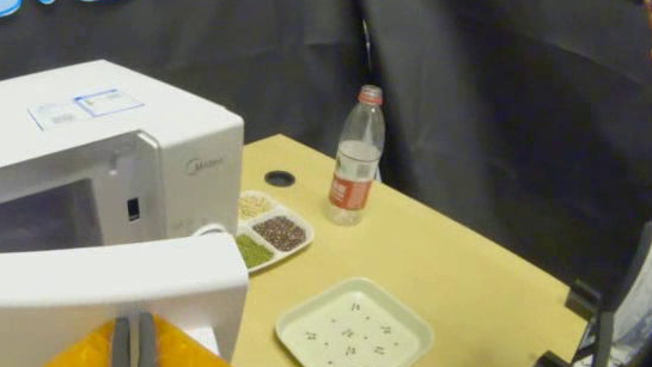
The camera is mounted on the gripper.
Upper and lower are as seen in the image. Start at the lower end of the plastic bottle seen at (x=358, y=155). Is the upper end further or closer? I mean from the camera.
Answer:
closer
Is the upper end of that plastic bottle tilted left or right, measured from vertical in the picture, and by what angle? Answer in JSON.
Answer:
{"direction": "right", "degrees": 13}
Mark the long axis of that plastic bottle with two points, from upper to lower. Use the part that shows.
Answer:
(x=371, y=85) and (x=339, y=224)
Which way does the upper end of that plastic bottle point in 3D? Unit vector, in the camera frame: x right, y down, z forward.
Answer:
[0.18, -0.88, -0.43]
